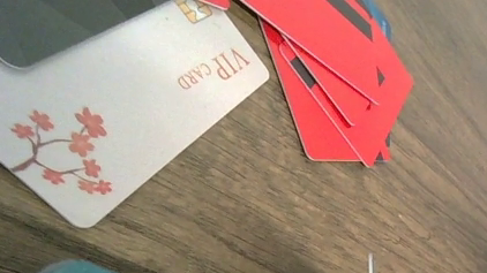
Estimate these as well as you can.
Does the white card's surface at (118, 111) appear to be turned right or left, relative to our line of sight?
Right.
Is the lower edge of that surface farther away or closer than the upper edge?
Closer.
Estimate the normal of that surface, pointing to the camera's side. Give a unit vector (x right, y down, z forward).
x=0.61, y=-0.44, z=-0.66
